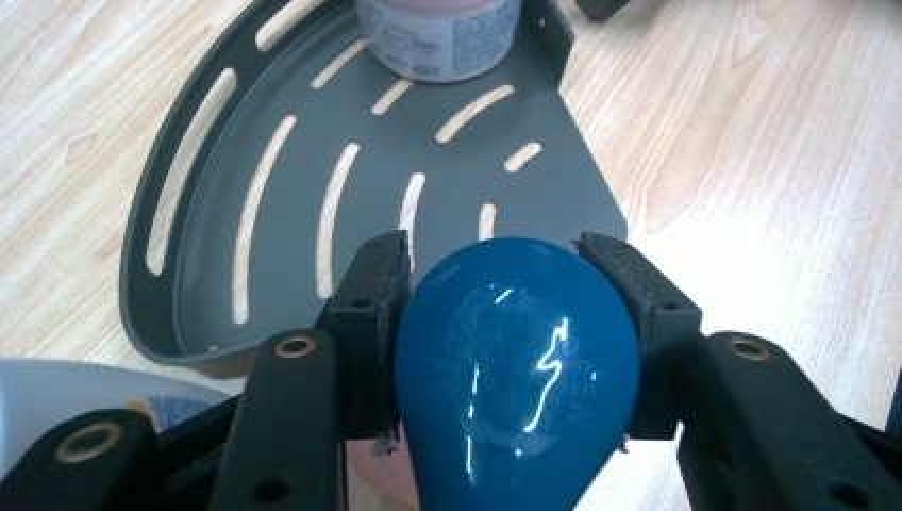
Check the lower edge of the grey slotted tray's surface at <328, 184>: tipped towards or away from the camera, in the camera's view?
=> towards
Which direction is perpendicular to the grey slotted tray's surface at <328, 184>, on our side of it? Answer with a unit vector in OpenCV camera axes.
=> (0.01, -0.34, -0.94)
